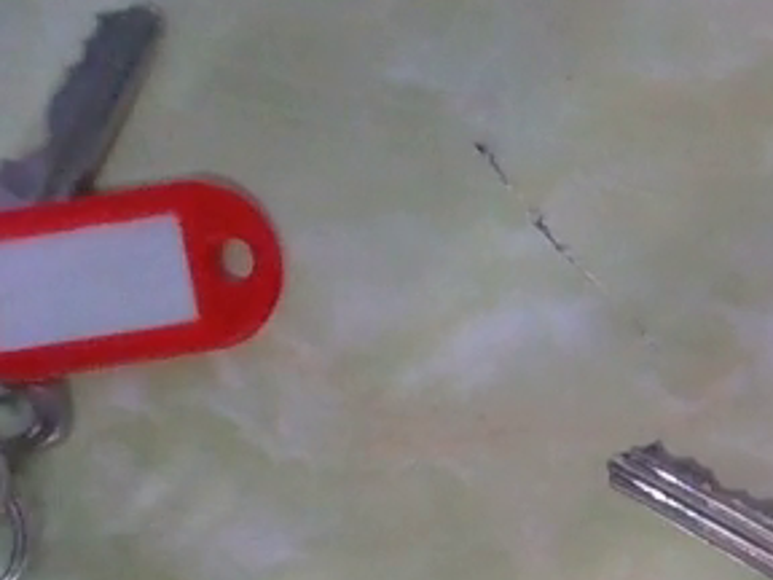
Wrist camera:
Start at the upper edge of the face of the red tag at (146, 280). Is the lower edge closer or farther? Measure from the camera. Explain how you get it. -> Normal (right, down, forward): [-0.49, -0.18, -0.85]
Result: closer
